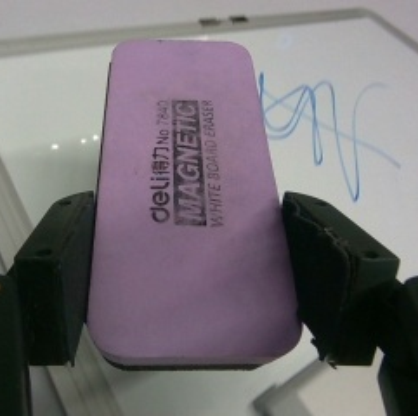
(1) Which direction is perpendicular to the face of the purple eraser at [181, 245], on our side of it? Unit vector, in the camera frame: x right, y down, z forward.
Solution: [0.19, -0.44, -0.88]
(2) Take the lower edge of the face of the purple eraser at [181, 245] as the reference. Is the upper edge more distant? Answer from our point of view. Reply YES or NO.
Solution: YES
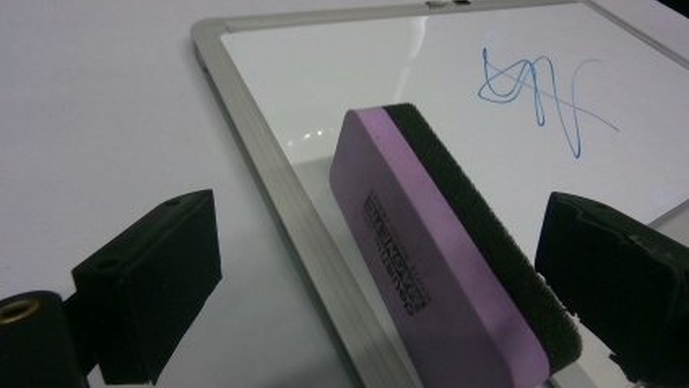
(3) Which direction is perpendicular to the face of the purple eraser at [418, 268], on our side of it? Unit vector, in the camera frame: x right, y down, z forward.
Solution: [-0.89, 0.15, -0.44]
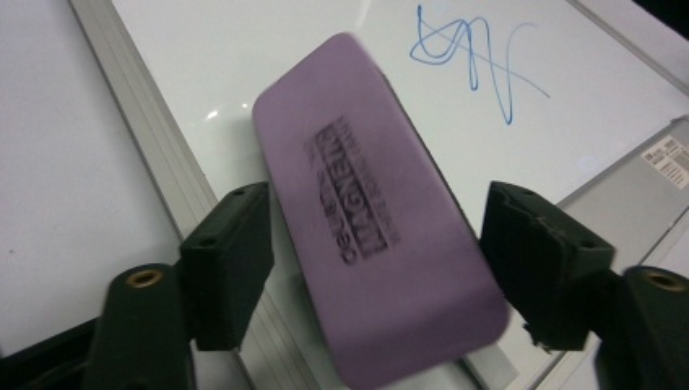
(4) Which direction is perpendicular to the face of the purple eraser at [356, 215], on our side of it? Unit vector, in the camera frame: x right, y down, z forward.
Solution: [-0.46, -0.26, -0.85]
